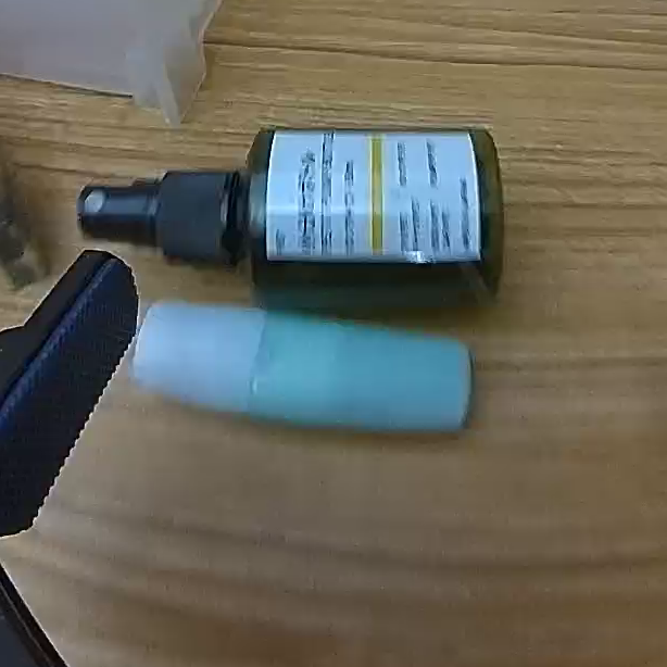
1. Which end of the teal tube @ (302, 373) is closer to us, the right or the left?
Right.
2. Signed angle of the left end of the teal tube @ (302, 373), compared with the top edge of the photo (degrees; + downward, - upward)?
-9
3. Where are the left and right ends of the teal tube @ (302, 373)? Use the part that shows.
(133, 340) and (473, 393)
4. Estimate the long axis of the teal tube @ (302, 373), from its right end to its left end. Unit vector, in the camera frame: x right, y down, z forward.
(-0.98, -0.13, 0.15)
